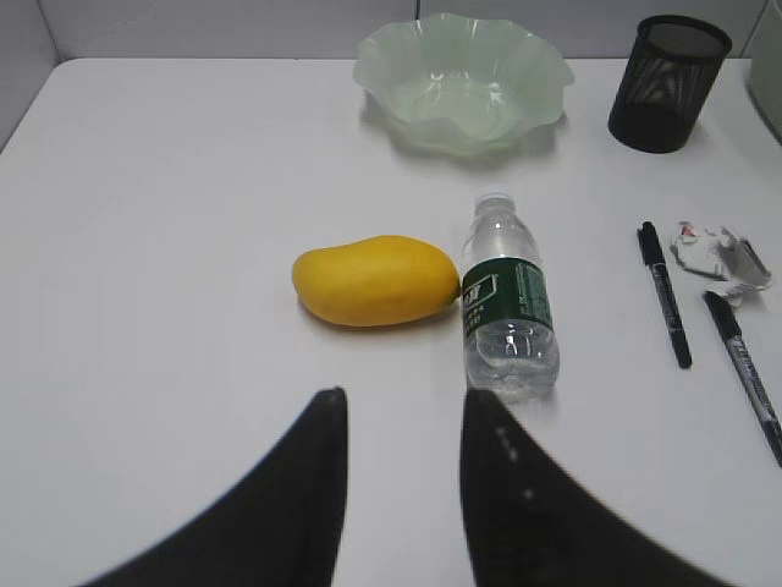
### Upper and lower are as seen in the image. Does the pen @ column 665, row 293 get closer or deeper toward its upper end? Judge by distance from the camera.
deeper

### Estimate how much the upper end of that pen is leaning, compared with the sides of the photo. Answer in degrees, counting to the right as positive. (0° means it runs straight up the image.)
-17

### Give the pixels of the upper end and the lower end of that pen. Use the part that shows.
column 643, row 222 and column 688, row 367

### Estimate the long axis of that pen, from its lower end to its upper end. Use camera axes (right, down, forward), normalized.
x=0.06, y=-0.77, z=0.63

